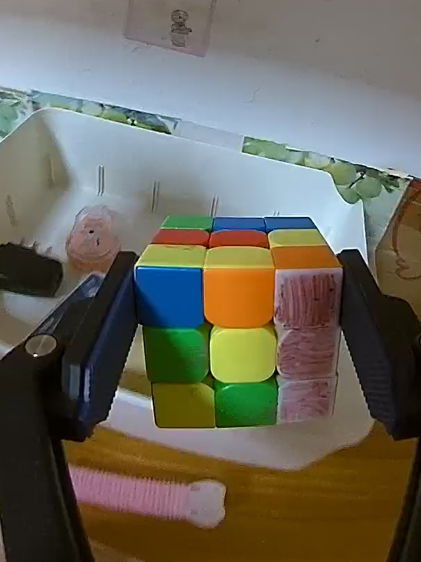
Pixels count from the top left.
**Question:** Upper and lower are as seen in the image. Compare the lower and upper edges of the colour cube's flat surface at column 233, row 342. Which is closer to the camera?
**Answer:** the upper edge

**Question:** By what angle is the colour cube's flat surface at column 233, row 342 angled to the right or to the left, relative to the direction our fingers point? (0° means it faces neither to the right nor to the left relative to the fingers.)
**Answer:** 1° to the right

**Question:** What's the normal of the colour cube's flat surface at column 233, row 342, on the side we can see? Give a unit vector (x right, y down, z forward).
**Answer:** [-0.04, 0.28, -0.96]

